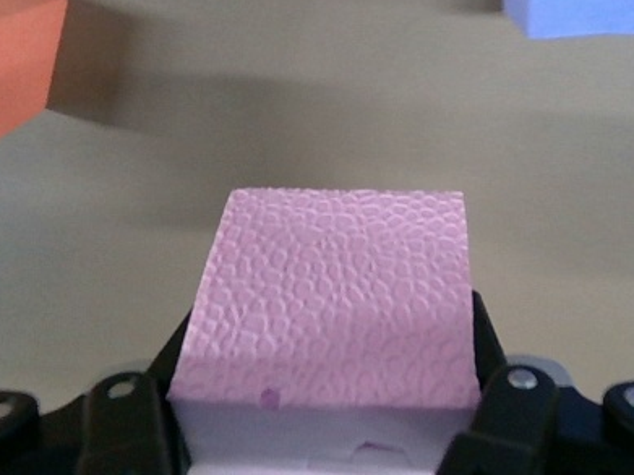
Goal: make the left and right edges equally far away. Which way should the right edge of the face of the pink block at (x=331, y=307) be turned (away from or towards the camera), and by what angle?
turn it away from the camera by 5°
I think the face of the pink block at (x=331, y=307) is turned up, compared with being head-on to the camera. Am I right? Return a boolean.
true
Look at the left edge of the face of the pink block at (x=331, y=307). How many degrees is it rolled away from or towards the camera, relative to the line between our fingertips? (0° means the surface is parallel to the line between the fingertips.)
0°
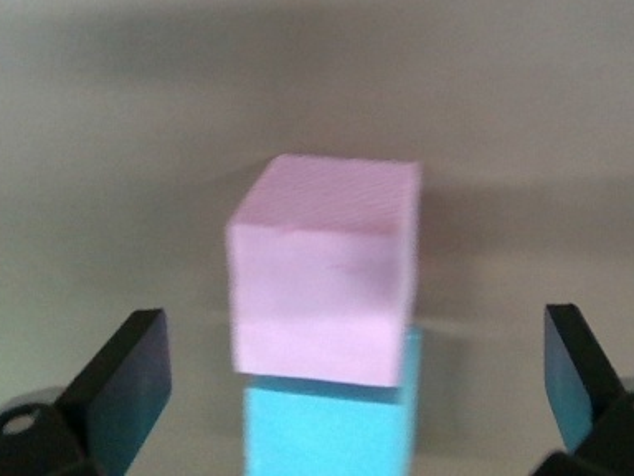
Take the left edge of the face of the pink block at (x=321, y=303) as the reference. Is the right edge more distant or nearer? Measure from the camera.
nearer
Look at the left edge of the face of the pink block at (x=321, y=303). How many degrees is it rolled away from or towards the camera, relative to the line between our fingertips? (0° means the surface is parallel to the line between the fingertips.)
away by 7°
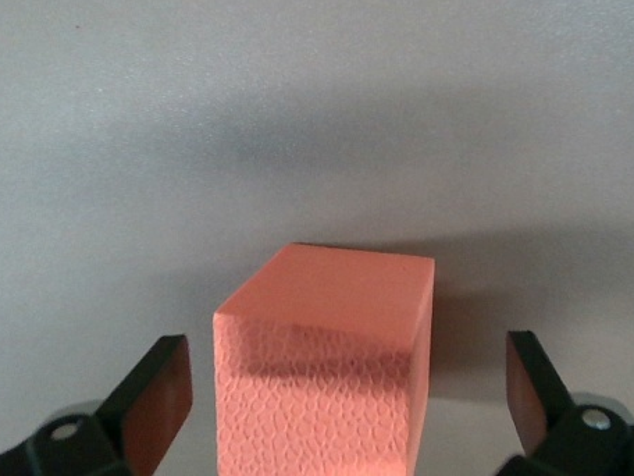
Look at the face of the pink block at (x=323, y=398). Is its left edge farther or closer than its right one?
farther
